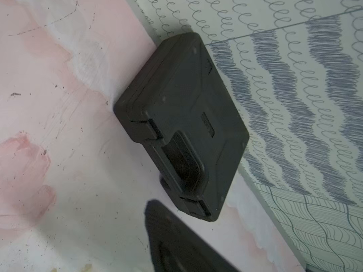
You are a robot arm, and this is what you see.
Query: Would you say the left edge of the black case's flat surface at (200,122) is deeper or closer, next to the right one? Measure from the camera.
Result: Closer
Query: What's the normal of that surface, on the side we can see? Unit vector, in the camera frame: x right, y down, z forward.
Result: [0.84, 0.05, -0.53]
